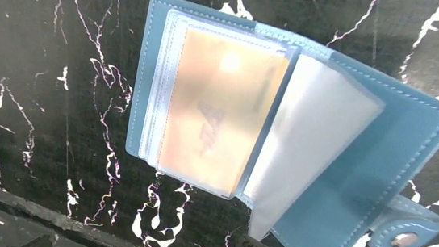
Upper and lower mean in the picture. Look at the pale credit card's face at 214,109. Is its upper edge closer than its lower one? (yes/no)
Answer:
yes
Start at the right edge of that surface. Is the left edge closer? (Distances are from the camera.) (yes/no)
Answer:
no
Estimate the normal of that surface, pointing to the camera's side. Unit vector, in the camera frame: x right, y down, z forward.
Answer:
x=-0.22, y=0.34, z=-0.91
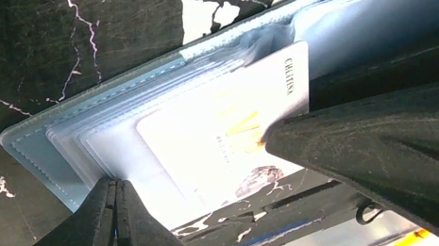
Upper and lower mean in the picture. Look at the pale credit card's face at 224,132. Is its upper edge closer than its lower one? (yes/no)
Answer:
yes
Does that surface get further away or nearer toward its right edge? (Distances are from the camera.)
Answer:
further away
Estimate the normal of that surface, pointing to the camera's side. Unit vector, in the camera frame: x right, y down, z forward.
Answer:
x=0.41, y=0.72, z=-0.57
